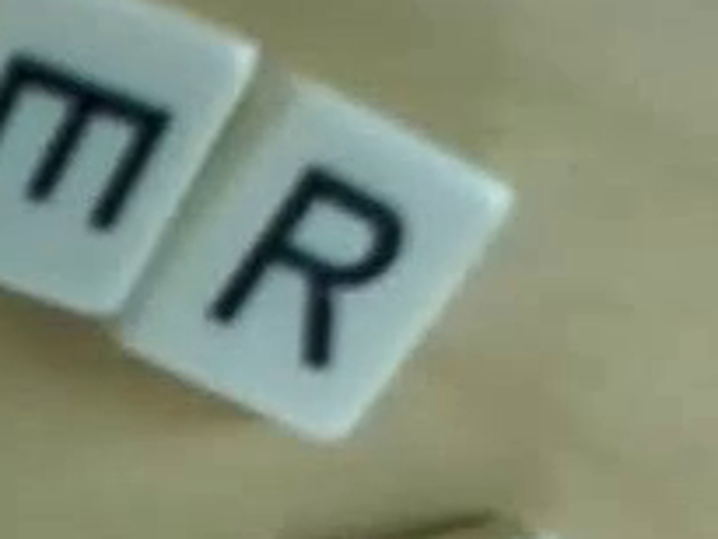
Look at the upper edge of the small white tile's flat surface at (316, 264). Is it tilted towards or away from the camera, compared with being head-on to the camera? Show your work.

Normal (right, down, forward): x=0.43, y=0.39, z=-0.82
Result: towards the camera

